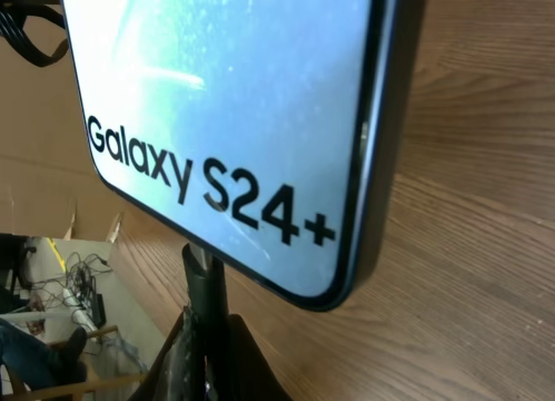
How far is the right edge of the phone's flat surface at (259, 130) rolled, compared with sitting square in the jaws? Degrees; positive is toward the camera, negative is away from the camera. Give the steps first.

Normal (right, down, forward): x=-0.62, y=0.30, z=-0.73
Line between the fingertips: x=0.99, y=0.01, z=0.15
Result: 46

